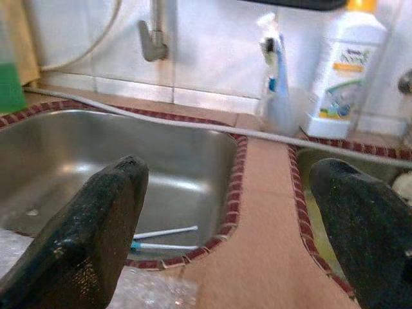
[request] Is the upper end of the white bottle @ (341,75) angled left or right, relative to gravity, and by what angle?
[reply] 1° left
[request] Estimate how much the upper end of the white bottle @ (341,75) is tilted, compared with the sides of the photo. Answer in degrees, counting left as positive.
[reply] -17
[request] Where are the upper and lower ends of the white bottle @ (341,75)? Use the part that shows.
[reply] (364,0) and (323,138)
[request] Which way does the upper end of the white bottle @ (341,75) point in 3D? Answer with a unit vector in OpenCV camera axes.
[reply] (0.09, -0.90, -0.43)
